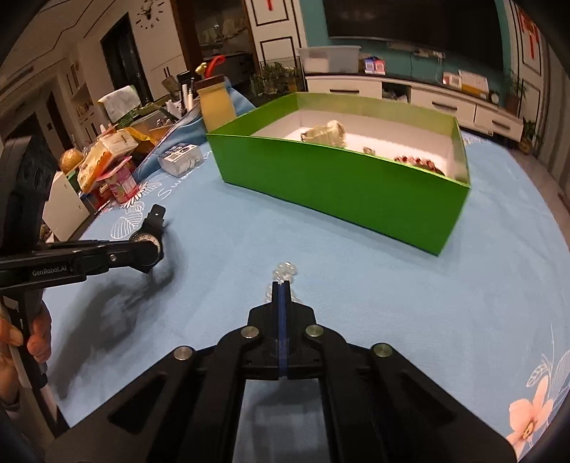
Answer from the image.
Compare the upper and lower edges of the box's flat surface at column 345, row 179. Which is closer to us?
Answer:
Upper.
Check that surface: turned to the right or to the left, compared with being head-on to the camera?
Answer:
Left.
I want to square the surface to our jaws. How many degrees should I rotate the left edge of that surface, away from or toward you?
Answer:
Turn it toward me by 35°.
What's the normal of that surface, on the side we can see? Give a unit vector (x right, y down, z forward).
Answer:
(-0.57, 0.66, -0.49)
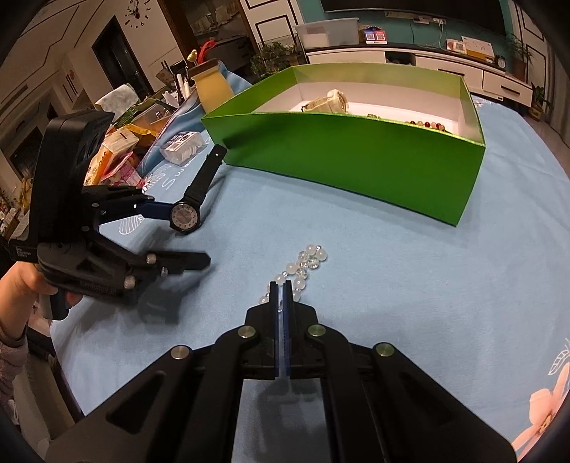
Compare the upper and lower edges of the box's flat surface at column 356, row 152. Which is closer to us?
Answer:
Upper.
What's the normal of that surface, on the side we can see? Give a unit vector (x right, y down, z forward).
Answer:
(-0.55, 0.75, -0.37)
